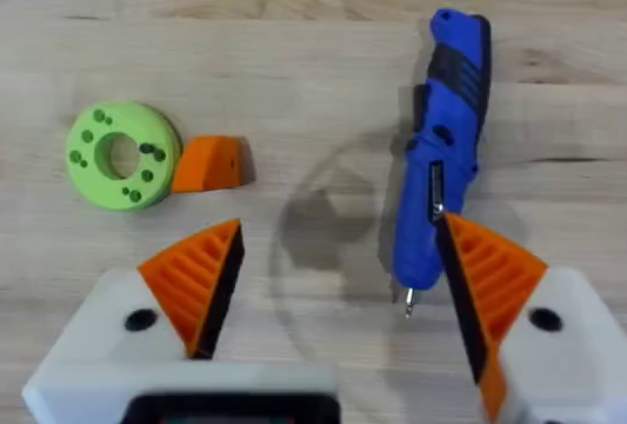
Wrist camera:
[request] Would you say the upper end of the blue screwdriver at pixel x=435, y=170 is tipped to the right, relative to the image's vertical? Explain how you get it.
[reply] Ends: upper x=471, y=11; lower x=403, y=315
Result: yes
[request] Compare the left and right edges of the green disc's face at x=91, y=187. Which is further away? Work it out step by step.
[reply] Normal (right, down, forward): x=-0.10, y=0.10, z=-0.99
Result: left
